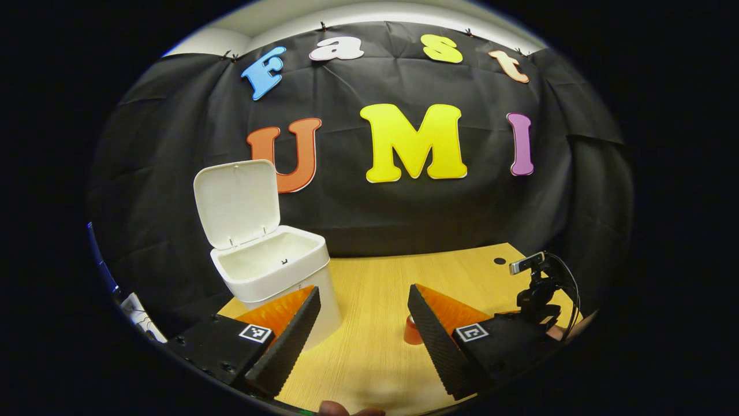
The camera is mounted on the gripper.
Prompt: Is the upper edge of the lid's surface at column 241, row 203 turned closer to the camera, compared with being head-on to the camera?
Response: yes

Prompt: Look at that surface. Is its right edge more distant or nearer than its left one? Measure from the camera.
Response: more distant

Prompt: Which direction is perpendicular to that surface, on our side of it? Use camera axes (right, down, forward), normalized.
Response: x=0.86, y=0.18, z=-0.48

